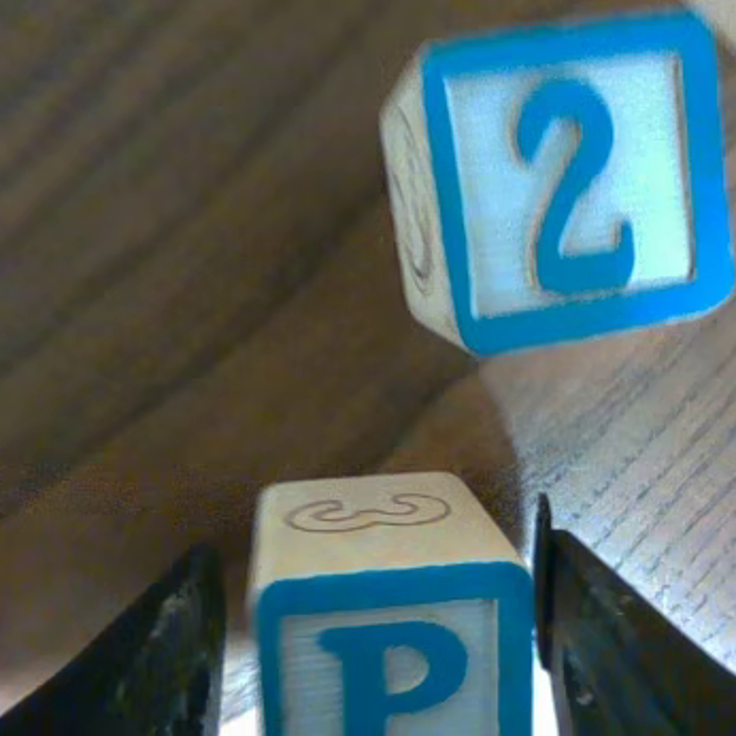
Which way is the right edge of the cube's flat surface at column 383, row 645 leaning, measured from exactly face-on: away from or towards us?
away
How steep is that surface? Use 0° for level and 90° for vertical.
1°
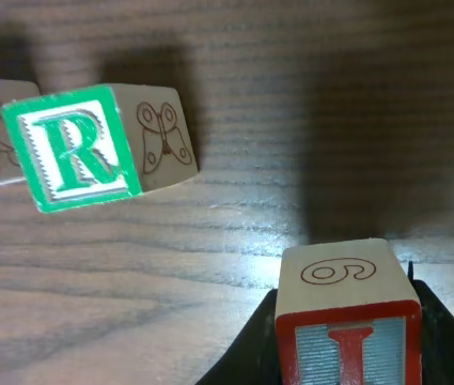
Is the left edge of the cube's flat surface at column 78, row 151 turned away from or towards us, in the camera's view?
away
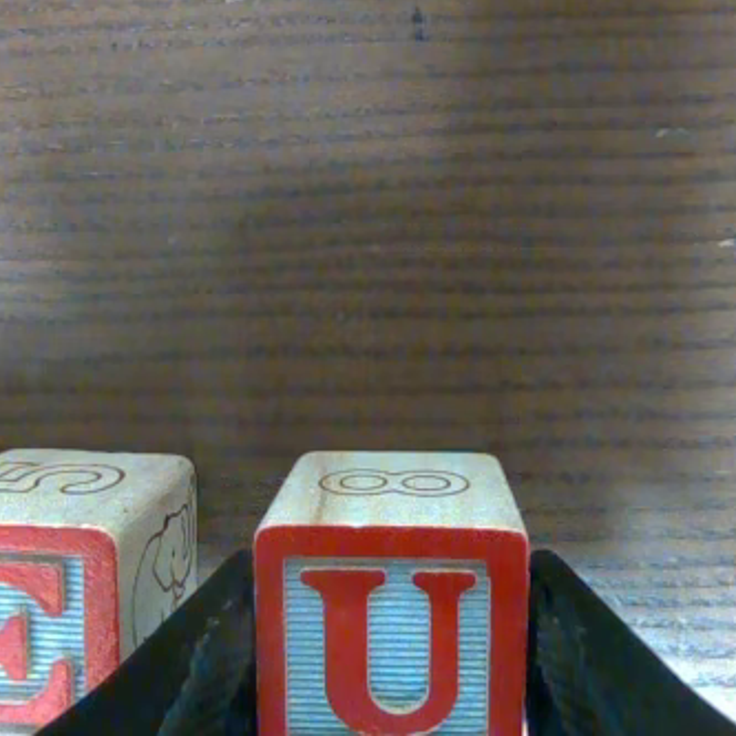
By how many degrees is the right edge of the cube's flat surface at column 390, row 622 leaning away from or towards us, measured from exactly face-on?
towards by 2°
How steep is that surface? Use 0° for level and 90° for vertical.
2°
